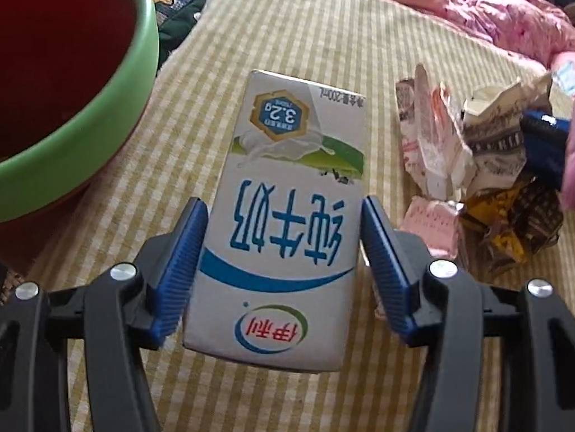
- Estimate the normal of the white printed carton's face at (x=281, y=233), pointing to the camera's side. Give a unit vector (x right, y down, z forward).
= x=0.09, y=-0.26, z=-0.96
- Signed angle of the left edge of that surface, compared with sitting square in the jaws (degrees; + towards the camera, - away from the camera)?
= 4
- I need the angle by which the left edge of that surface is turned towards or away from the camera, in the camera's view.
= 4 degrees towards the camera
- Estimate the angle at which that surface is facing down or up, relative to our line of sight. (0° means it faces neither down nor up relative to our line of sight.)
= 12 degrees up
